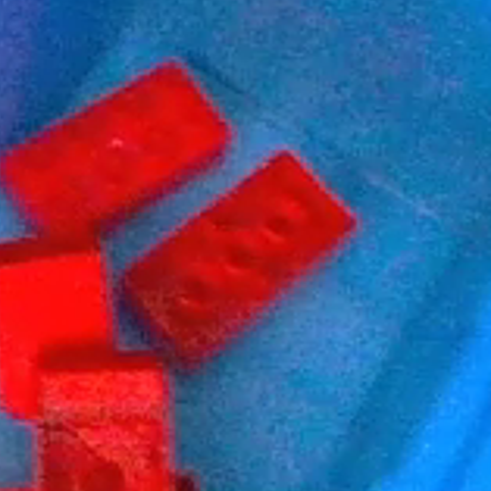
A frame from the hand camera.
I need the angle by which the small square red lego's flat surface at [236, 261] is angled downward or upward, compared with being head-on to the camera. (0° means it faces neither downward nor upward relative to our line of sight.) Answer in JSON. {"direction": "up", "degrees": 17}
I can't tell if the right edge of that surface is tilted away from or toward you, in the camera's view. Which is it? away
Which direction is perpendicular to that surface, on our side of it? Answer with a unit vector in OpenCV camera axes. [0.16, -0.30, -0.94]
